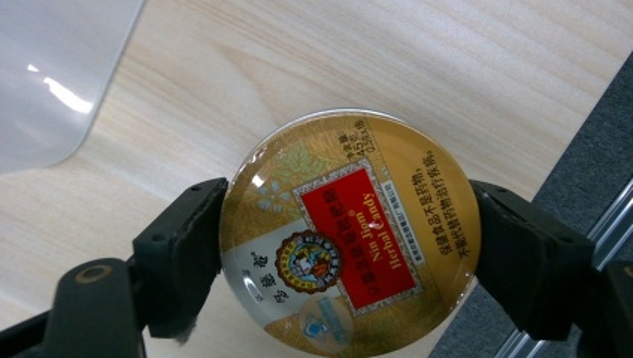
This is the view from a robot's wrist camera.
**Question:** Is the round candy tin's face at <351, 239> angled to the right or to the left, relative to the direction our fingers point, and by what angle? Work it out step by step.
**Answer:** Normal (right, down, forward): [-0.02, 0.20, -0.98]
Fingers: [-0.01, -0.31, 0.95]
Result: 1 degree left

